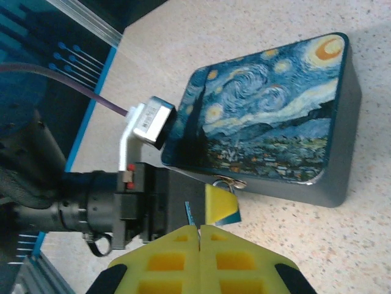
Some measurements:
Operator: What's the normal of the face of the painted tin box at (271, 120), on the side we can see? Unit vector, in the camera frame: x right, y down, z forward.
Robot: x=-0.67, y=-0.37, z=-0.64
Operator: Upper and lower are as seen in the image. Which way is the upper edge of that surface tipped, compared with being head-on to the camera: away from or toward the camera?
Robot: away
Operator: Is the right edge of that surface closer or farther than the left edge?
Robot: closer
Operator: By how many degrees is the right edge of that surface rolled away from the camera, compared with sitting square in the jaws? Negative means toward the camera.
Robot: -41
